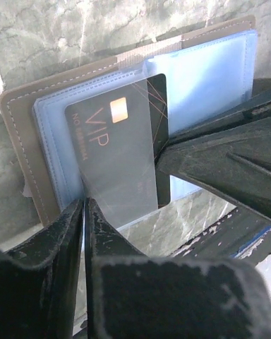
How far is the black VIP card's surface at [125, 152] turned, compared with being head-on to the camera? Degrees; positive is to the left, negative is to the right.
-32
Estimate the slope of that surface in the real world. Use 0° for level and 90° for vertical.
7°
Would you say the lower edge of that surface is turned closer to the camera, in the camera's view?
no
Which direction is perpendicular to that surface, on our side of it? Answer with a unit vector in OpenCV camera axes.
[0.51, 0.44, -0.74]
